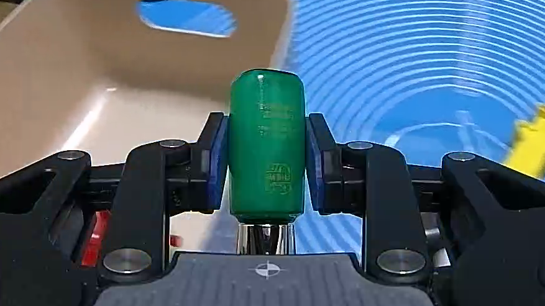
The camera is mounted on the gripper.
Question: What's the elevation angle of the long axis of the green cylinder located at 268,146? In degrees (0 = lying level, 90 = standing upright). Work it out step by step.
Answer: Ends: upper 268,69; lower 268,223
Axis, lower to upper (right, down, forward): (-0.01, -0.97, 0.26)
Up: (-0.12, -0.53, -0.84)
Result: 18°

